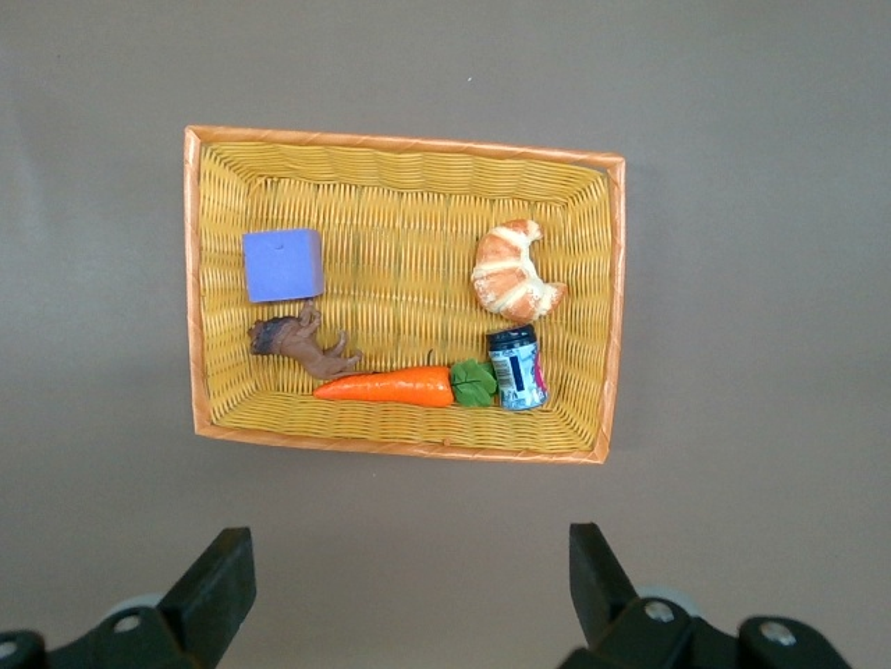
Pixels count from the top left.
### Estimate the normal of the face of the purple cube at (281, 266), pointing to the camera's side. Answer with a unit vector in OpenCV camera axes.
x=0.08, y=0.10, z=-0.99

